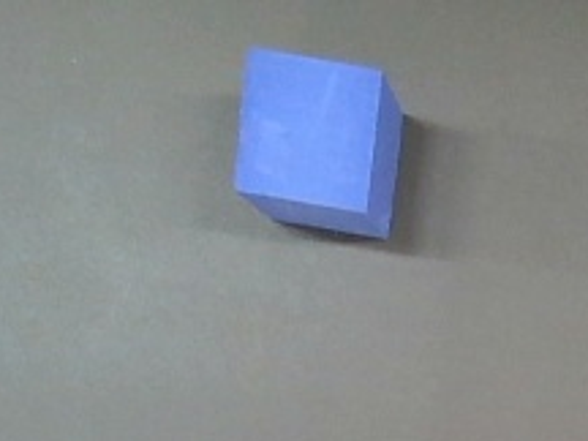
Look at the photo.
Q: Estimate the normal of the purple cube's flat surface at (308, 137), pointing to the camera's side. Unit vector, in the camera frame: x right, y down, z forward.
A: x=-0.19, y=-0.12, z=-0.98
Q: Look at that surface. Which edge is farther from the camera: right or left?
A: the left edge
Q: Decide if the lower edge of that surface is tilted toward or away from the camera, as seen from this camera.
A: toward the camera
